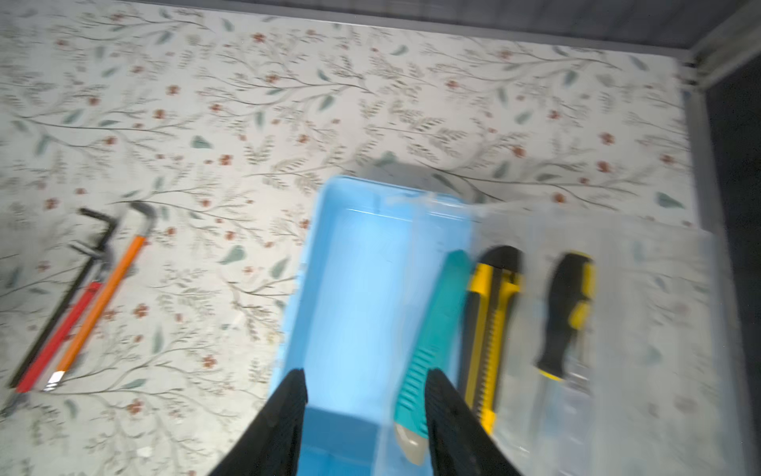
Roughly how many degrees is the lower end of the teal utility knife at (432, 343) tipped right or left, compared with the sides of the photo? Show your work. Ends: lower (395, 452); upper (464, 251)
Result: 19° left
